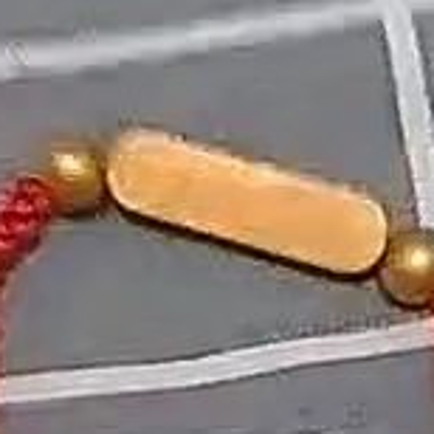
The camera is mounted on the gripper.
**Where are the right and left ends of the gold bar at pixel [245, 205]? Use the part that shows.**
[389, 248] and [103, 160]

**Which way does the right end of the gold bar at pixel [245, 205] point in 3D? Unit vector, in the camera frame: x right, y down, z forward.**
[0.95, 0.30, -0.03]

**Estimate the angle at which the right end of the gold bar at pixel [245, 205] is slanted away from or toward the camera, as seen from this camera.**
1 degree toward the camera.

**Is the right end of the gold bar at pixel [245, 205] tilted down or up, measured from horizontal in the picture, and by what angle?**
17 degrees down.

